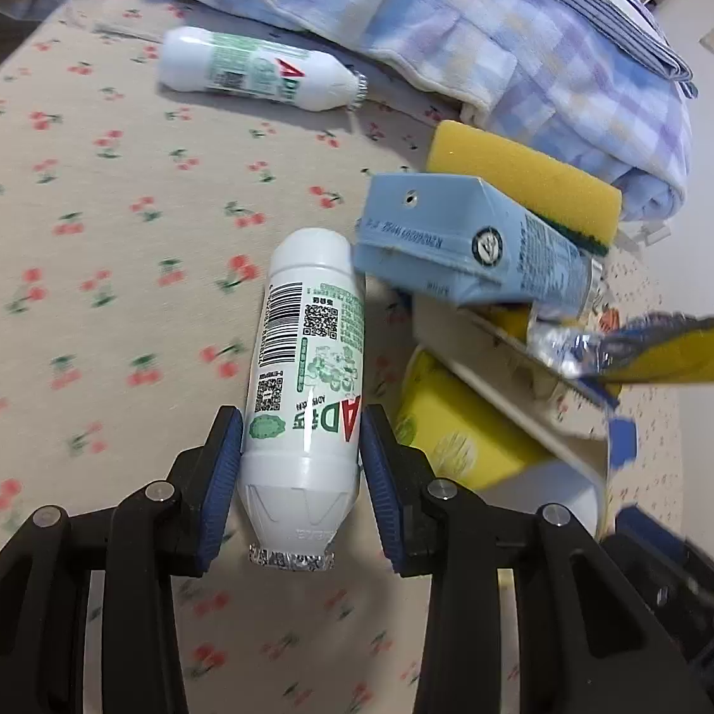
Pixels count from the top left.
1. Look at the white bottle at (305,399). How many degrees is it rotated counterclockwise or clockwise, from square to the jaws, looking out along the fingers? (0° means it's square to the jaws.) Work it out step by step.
Ends: upper (322,229); lower (286,569)
Axis, lower to upper (right, down, forward): (0.05, -0.93, 0.37)
Fingers: (-0.14, -0.36, 0.92)
Result: CW by 8 deg
